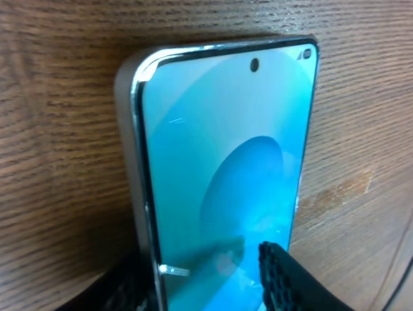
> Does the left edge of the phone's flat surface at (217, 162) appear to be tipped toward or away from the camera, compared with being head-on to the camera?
toward
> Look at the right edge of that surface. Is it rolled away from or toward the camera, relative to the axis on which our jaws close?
away
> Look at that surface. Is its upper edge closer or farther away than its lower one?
closer
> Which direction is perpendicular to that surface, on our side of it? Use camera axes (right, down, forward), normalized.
x=0.59, y=0.34, z=-0.73
